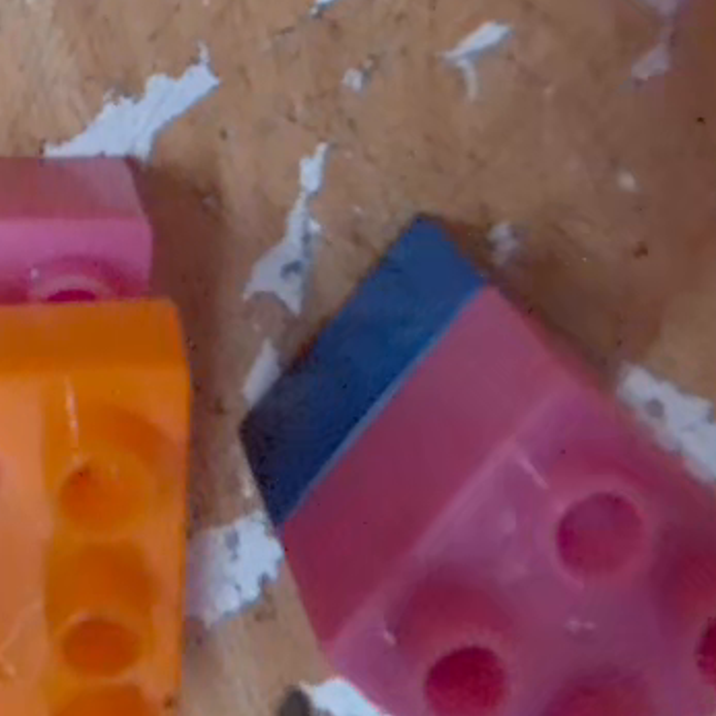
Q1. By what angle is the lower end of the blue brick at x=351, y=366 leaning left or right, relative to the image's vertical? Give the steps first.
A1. Ends: lower x=245, y=493; upper x=456, y=238
Result: left by 40 degrees

